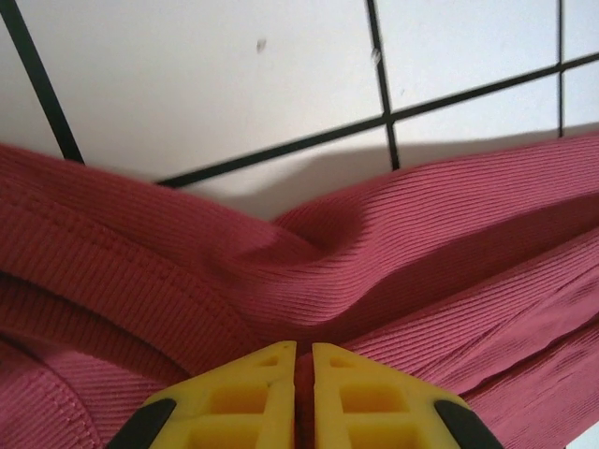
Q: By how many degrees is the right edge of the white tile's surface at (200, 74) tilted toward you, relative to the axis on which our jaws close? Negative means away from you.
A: -25
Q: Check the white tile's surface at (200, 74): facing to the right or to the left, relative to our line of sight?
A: right
